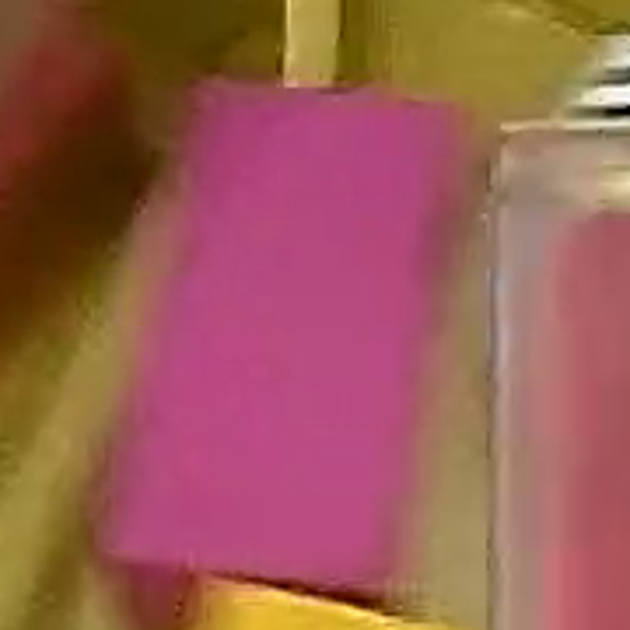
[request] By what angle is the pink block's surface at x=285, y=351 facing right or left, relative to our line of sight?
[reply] left by 2°
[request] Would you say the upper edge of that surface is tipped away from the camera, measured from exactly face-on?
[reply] yes
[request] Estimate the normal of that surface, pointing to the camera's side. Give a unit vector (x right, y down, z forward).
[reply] [-0.03, -0.44, -0.90]
